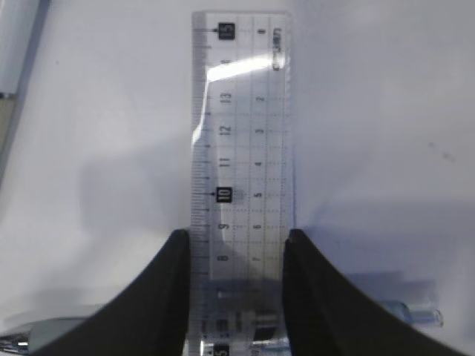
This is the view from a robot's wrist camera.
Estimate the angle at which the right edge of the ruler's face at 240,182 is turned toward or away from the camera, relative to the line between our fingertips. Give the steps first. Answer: Normal (right, down, forward): [0.04, 0.09, -1.00]
Line between the fingertips: [1.00, -0.01, 0.02]
Result: away by 1°
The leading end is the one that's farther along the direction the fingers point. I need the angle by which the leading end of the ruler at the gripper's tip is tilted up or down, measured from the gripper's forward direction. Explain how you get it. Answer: Ends: upper 239,12; lower 237,355
Axis, lower to upper (right, down, forward): [0.01, -1.00, -0.09]
Fingers: [-0.02, -0.45, 0.89]
Result: up by 69°
